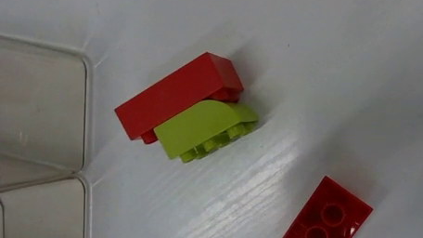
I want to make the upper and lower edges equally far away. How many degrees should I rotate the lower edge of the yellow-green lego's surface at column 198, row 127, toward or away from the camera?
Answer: Turn it 2 degrees toward the camera
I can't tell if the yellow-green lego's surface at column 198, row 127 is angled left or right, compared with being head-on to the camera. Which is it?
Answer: Left
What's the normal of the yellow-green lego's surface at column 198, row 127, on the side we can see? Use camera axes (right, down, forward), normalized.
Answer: (-0.40, 0.01, -0.92)
